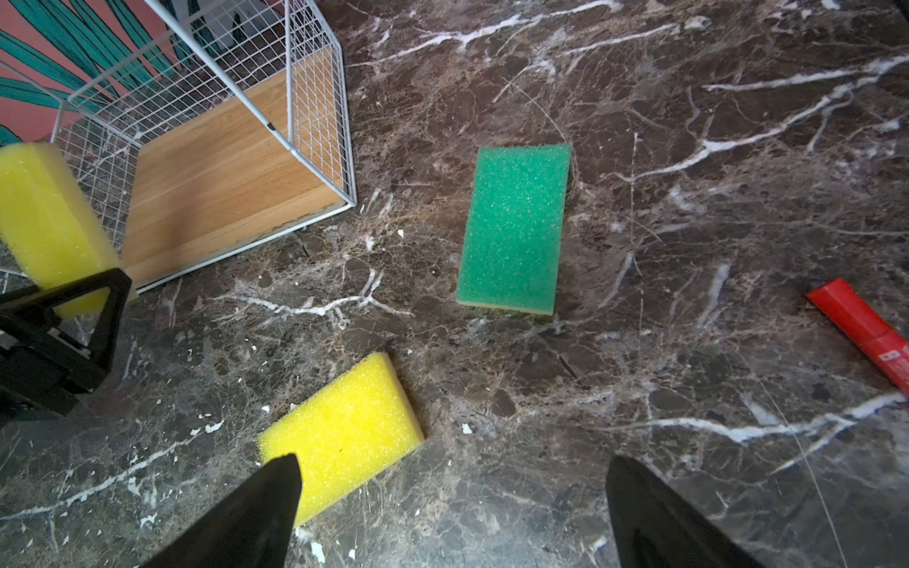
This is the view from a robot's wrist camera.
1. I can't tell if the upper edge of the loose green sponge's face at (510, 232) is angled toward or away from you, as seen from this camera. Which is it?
Away
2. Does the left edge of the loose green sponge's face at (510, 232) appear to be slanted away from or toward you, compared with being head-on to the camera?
Away
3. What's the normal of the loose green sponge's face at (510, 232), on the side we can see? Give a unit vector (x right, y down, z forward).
x=-0.29, y=-0.28, z=-0.92
